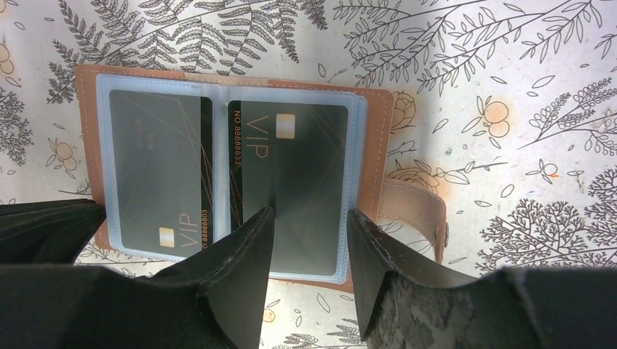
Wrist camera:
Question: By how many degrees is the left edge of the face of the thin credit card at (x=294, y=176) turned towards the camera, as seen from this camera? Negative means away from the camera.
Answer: -8

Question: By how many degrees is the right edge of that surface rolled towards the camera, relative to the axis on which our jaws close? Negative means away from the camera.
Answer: 4

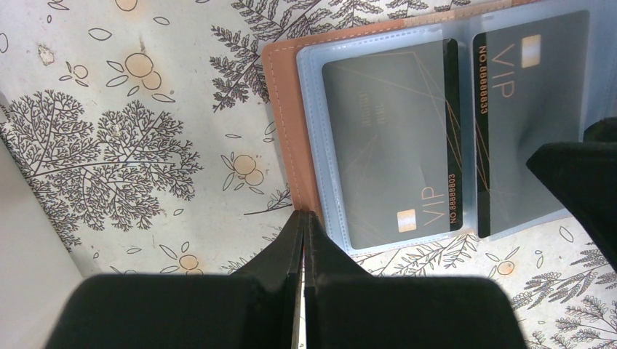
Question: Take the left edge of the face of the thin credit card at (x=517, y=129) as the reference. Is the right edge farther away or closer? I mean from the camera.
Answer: Farther away

